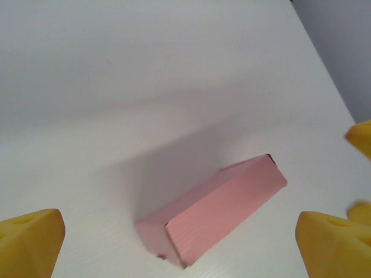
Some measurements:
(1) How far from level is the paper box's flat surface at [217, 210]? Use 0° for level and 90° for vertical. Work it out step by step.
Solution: Normal (right, down, forward): x=0.38, y=-0.33, z=-0.86
Up: x=0.43, y=-0.30, z=-0.85
Result: 3 degrees.
